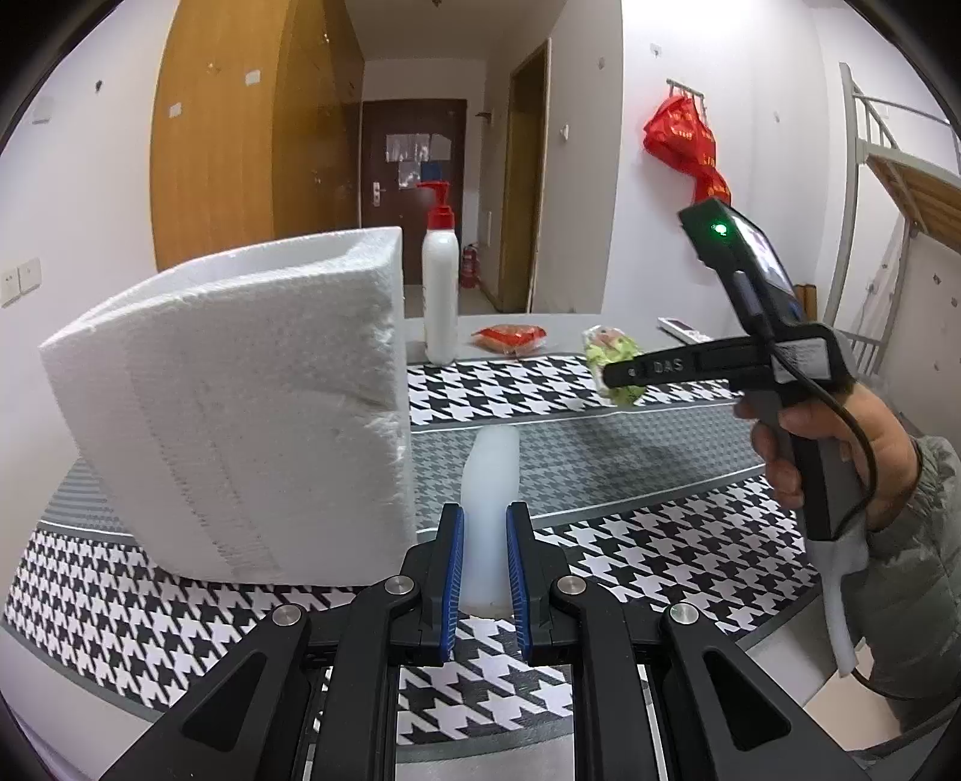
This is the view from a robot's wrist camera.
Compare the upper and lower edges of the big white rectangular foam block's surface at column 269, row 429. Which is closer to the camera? upper
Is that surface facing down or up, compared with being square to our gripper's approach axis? down
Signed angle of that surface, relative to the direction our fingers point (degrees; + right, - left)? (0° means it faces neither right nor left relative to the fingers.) 12
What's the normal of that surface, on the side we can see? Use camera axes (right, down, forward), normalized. x=0.19, y=0.49, z=-0.85
